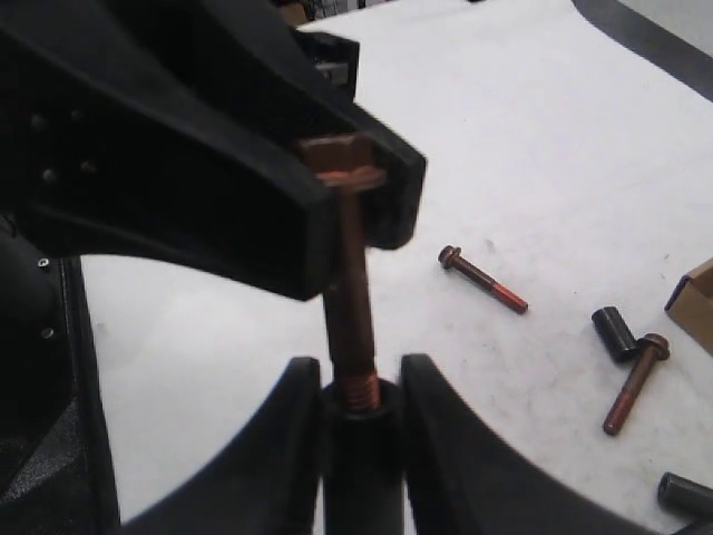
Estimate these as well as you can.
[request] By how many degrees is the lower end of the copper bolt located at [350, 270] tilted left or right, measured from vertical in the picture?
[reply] 1 degree right
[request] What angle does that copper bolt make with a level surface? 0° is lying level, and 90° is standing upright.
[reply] 54 degrees
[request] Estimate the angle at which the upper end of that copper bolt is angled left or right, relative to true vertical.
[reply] 6 degrees right
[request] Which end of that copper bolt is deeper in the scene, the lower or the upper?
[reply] lower
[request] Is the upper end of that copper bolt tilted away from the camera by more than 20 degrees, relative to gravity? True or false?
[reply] true
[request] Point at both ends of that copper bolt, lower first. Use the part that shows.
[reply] [353, 410] and [347, 134]
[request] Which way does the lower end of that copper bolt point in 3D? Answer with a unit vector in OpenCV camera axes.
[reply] (0.02, 0.96, 0.27)
